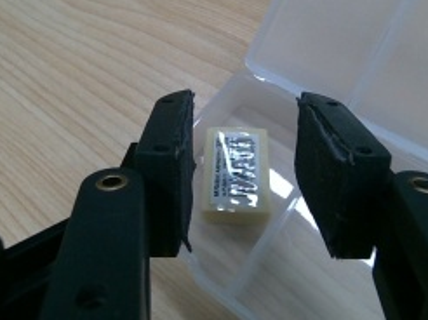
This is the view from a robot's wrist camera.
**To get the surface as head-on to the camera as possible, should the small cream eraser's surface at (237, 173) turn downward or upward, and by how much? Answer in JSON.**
{"turn": "down", "degrees": 26}

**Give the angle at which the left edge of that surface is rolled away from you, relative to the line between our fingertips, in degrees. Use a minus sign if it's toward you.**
3

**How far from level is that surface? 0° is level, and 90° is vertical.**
0 deg

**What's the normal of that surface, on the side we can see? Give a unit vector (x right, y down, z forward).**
(-0.04, -0.47, -0.88)

